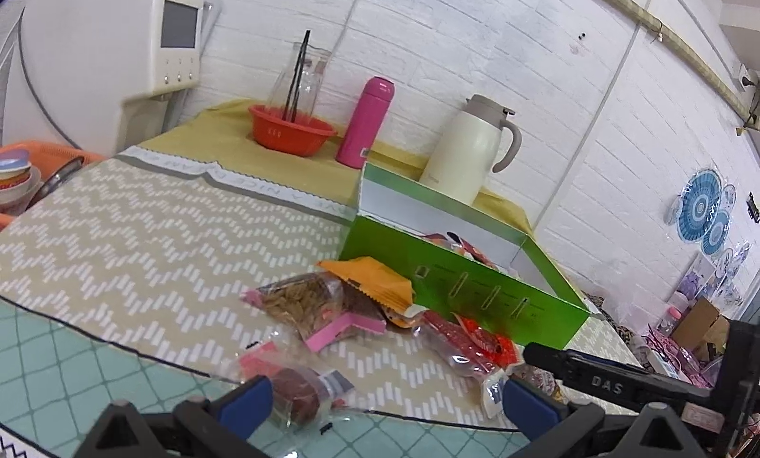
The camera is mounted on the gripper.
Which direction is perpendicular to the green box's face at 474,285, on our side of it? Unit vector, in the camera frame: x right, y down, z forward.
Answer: (0.00, 0.41, -0.91)
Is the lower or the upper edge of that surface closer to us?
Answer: Upper.
